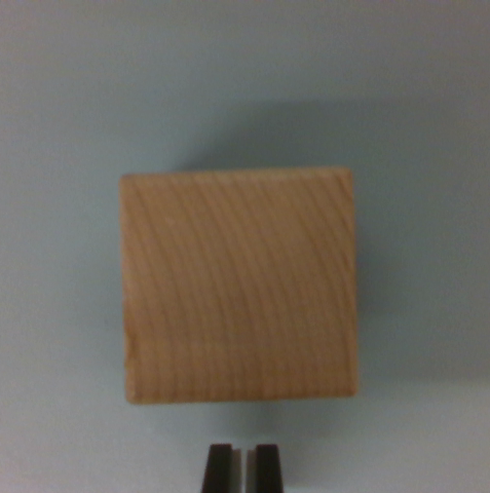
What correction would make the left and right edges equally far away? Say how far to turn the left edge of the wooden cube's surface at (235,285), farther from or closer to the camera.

Turn it 1° farther from the camera.

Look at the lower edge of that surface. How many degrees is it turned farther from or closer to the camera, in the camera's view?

4° farther from the camera.

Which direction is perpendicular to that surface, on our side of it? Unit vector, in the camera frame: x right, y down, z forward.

x=0.03, y=0.02, z=-1.00

